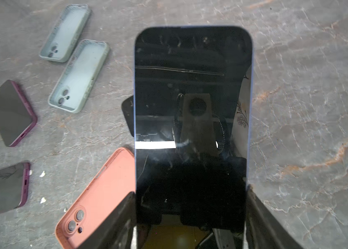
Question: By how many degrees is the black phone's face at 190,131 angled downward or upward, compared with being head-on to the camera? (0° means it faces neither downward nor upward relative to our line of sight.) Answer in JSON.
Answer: {"direction": "down", "degrees": 7}

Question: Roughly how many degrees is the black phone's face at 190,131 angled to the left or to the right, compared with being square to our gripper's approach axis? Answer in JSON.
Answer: {"direction": "left", "degrees": 4}

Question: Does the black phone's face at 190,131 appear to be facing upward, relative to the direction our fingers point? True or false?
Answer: true

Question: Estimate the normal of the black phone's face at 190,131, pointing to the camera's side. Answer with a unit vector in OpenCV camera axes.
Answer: [-0.16, 0.08, -0.98]

